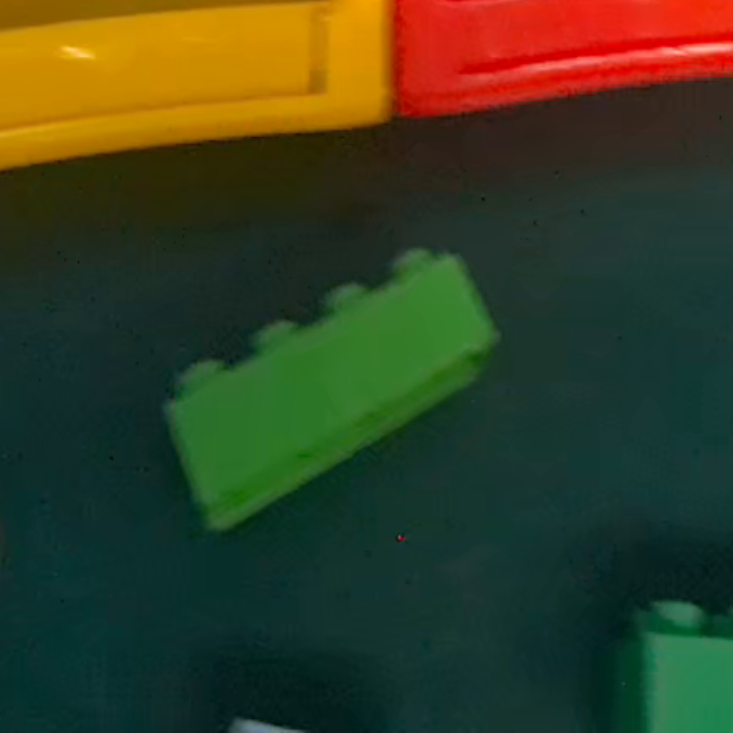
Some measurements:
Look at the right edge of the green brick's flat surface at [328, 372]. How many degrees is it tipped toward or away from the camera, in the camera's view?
Away from the camera by 2 degrees
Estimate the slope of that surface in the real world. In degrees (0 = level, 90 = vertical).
3 degrees
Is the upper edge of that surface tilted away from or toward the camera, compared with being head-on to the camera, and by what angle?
Away from the camera by 8 degrees
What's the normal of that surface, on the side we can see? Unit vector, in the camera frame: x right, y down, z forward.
(0.06, -0.15, -0.99)
